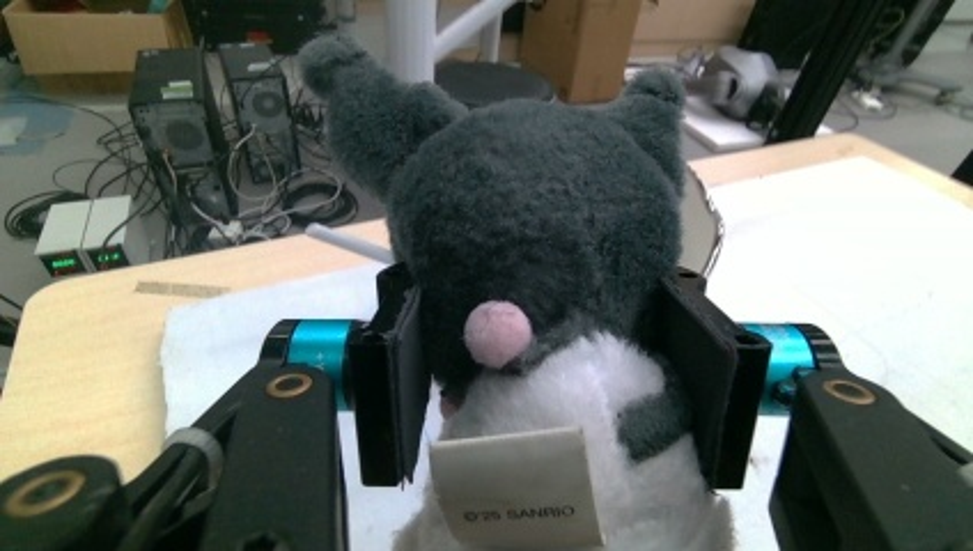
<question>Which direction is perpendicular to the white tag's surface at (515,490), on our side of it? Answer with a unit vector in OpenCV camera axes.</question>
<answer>x=-0.09, y=0.15, z=-0.99</answer>
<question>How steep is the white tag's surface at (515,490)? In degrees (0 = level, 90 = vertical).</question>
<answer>59 degrees</answer>
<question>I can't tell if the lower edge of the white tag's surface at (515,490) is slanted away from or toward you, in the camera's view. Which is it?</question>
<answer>away</answer>
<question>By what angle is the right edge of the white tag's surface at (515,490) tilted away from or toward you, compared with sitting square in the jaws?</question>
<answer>5 degrees toward</answer>
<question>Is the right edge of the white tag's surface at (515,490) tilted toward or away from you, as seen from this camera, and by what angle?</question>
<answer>2 degrees toward</answer>
